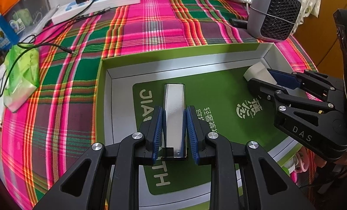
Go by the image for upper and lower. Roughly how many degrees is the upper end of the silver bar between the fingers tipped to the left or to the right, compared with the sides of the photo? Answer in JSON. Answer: {"direction": "none", "degrees": 0}
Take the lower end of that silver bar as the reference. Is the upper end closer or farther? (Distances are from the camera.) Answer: Farther.
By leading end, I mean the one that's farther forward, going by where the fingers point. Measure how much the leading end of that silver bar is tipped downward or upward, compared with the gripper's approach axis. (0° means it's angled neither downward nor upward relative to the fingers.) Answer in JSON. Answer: {"direction": "up", "degrees": 38}
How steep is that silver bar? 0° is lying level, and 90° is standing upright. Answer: 0 deg.
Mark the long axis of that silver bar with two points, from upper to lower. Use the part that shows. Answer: (174, 83) and (174, 160)
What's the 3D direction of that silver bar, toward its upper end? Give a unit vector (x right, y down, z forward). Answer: x=0.00, y=-0.92, z=0.40
